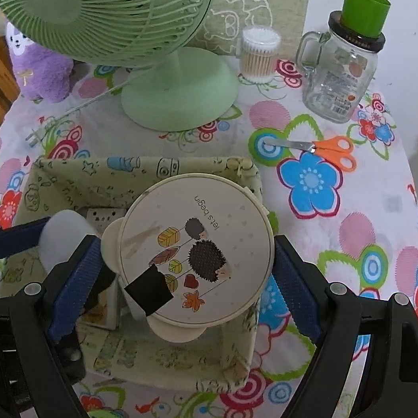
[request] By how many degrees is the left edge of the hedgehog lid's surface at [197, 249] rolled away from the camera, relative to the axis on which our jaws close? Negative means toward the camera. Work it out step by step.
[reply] Normal (right, down, forward): (-0.02, -0.20, -0.98)
Line between the fingertips: (1.00, 0.00, 0.10)
Result: 7
